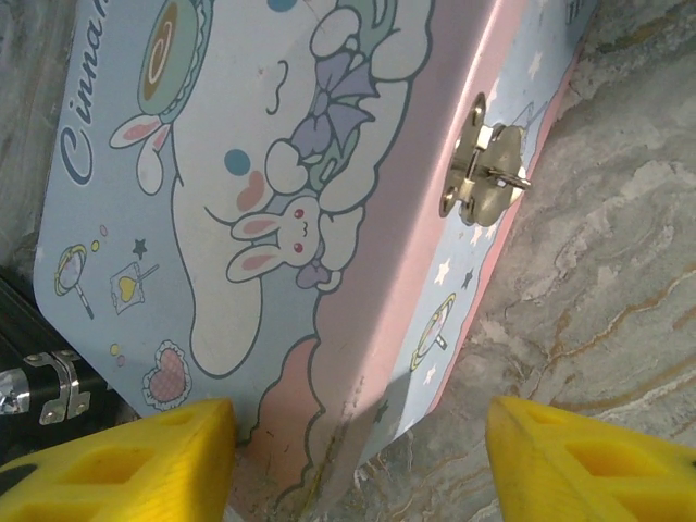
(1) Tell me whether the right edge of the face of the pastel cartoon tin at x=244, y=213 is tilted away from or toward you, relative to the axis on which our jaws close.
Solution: toward
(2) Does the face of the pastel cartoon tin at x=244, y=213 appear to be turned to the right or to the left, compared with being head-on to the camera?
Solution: left
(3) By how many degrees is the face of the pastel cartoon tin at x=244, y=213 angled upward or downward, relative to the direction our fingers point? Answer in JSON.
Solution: {"direction": "up", "degrees": 25}
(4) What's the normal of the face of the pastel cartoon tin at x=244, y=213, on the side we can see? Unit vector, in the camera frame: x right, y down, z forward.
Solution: (-0.52, 0.00, -0.85)
